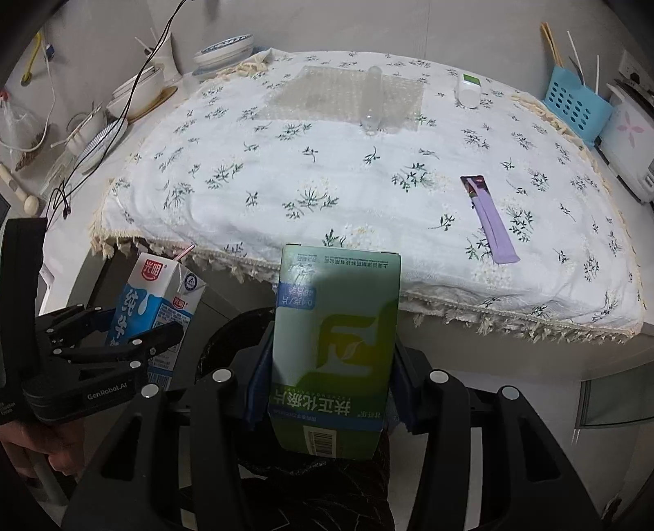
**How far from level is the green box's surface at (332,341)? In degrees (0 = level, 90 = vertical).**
15 deg

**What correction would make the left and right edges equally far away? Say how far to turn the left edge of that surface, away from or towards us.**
turn it 5 deg towards us

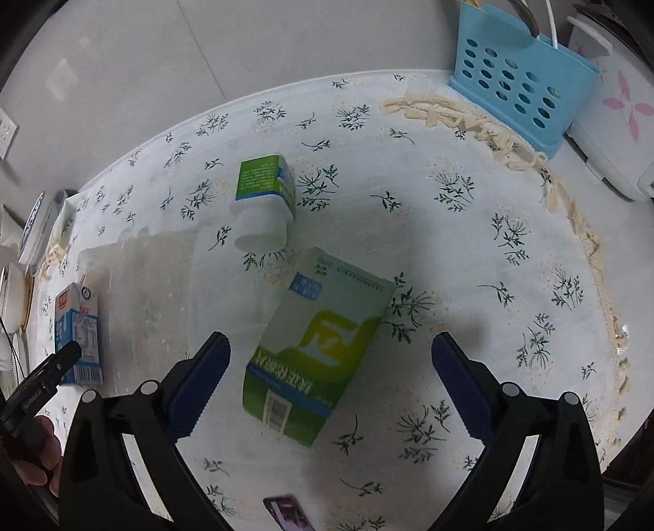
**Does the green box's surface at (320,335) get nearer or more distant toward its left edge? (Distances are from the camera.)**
more distant

